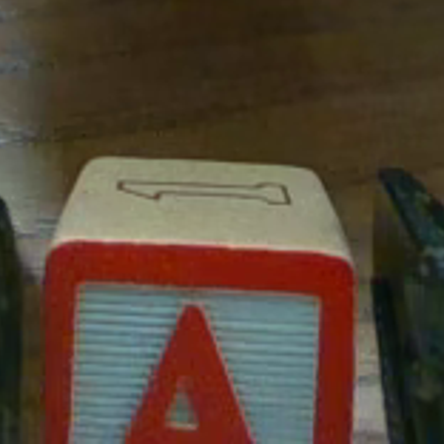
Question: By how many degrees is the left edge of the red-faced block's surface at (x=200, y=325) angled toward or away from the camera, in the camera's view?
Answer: Toward by 2°.

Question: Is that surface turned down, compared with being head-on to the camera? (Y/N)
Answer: Y

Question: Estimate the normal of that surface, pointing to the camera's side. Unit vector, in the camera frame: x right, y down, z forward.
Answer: (0.05, 0.28, -0.96)

